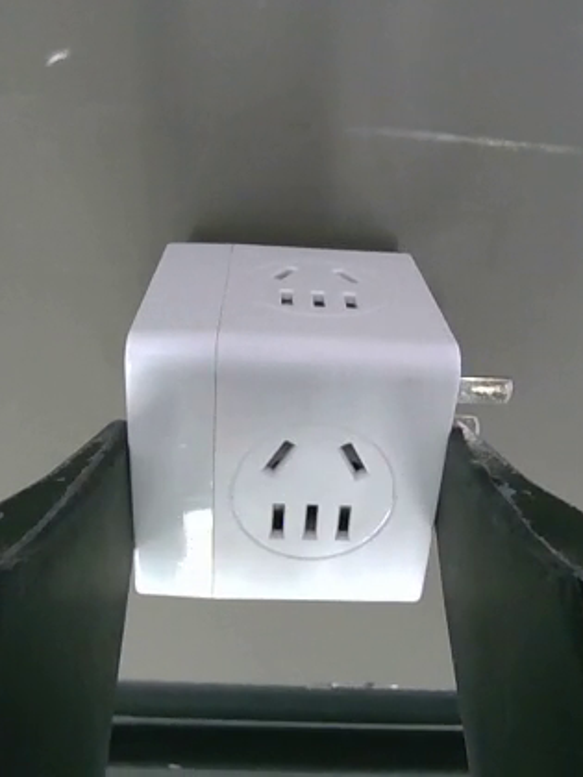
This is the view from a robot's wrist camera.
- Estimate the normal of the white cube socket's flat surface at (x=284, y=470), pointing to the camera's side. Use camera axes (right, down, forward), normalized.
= x=0.03, y=0.38, z=-0.93
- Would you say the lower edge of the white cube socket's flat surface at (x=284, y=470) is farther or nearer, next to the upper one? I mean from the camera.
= Farther
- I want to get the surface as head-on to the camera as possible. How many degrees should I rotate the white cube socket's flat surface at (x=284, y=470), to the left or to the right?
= Turn it 2° to the left
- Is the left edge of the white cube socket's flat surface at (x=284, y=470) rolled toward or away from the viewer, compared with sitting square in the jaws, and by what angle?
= 3° toward the viewer
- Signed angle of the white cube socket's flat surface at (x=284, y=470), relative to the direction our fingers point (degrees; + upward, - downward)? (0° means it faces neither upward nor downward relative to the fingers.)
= 32
